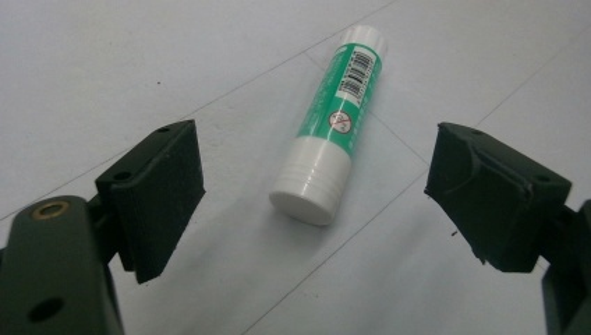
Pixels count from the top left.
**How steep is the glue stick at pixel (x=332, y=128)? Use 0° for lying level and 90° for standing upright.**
2 degrees.

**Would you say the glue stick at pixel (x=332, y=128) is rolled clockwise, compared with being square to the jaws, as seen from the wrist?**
Yes.

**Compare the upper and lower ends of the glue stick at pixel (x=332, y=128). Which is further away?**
Upper.

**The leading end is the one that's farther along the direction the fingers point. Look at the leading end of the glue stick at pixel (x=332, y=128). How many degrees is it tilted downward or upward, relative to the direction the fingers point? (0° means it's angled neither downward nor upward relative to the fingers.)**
Up by 48 degrees.

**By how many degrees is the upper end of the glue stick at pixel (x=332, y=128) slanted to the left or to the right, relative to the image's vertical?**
Right by 20 degrees.

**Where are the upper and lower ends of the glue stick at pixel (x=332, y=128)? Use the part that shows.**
(x=369, y=27) and (x=298, y=219)

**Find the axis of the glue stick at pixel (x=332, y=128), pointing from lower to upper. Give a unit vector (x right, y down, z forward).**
x=0.35, y=-0.85, z=0.40

